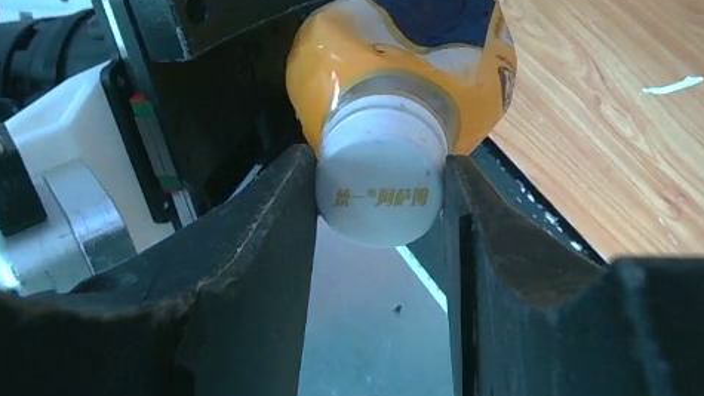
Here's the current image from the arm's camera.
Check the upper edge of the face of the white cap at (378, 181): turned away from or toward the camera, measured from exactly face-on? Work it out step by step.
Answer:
Normal (right, down, forward): [-0.08, 0.43, -0.90]
Result: Toward
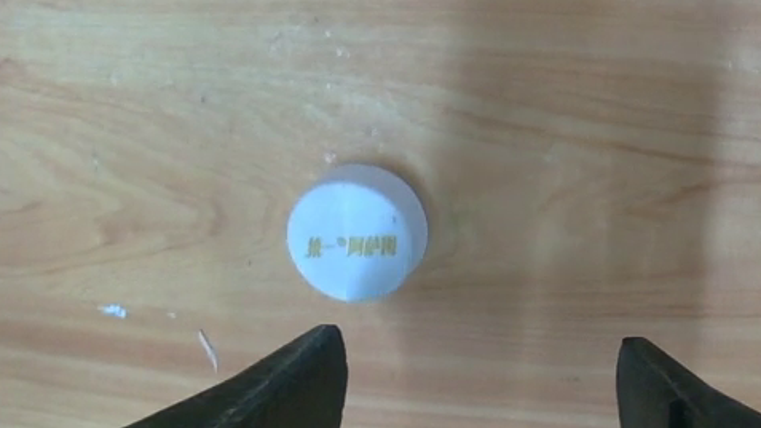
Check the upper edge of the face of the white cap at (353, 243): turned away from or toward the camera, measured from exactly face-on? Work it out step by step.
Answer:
Normal (right, down, forward): [-0.25, 0.28, -0.93]
Result: Toward
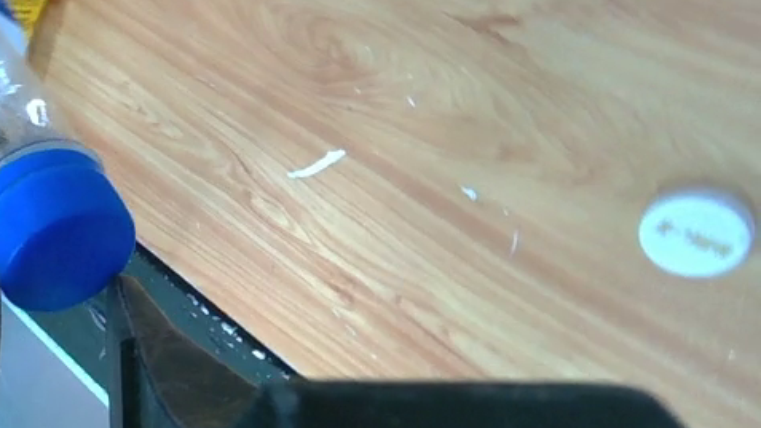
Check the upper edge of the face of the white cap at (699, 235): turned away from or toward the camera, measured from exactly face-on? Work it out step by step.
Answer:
Normal (right, down, forward): [-0.40, 0.25, -0.88]
Result: Toward
